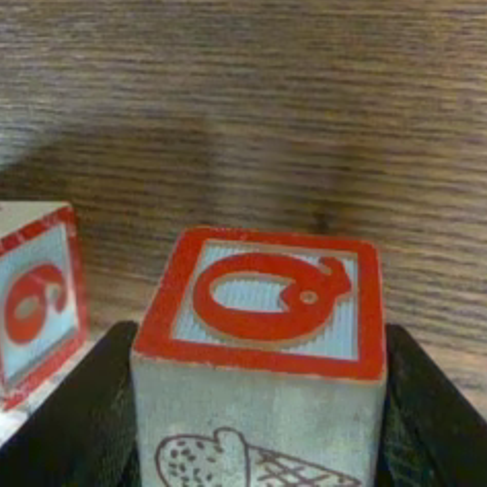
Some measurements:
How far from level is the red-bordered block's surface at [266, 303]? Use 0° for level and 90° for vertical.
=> 77 deg.
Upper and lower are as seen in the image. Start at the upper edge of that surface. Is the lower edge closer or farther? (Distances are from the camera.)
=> Closer.
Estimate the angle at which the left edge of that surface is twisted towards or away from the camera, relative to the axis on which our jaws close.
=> 1 deg towards.
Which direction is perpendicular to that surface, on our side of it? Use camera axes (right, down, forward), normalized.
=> [0.01, -0.83, -0.55]
